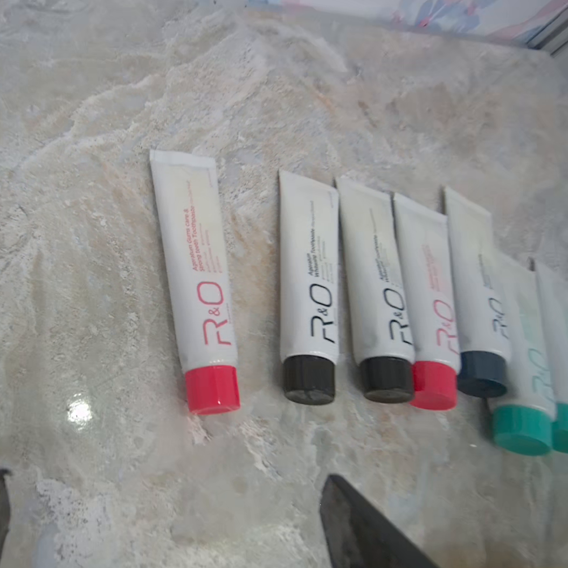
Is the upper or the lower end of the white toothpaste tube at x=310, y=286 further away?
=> upper
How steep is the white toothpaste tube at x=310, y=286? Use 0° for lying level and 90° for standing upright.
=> 8°
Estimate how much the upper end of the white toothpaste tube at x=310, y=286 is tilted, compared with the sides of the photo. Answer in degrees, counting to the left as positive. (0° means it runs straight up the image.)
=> 0
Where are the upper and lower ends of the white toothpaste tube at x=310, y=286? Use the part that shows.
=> x=310, y=168 and x=309, y=404
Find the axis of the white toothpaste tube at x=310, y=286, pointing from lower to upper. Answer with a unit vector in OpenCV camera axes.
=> (0.04, -0.82, 0.57)
